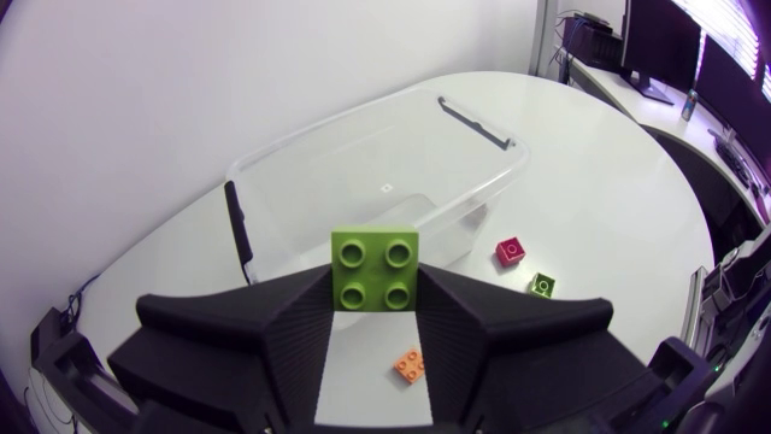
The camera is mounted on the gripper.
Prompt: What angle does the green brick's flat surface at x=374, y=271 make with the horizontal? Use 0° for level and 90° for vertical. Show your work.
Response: Normal (right, down, forward): (0.05, 0.04, -1.00)
Up: (-0.07, -0.62, -0.78)
Result: 41 deg

